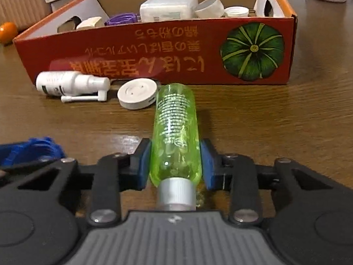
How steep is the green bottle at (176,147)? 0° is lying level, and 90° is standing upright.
0°
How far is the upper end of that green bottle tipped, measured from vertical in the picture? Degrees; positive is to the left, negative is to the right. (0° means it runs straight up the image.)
2
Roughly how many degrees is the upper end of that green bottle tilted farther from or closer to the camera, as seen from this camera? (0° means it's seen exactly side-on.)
Farther by 45°
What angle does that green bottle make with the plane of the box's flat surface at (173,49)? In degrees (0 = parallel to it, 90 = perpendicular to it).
77°
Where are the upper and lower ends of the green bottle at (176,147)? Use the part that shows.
(174,83) and (178,210)
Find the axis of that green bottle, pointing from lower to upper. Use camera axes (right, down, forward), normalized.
(-0.02, -0.71, 0.70)
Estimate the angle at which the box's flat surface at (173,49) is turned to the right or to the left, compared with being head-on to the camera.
Left by 14°
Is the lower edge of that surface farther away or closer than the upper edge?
Farther away
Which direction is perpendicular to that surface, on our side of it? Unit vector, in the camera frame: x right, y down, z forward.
(-0.20, 0.74, -0.65)
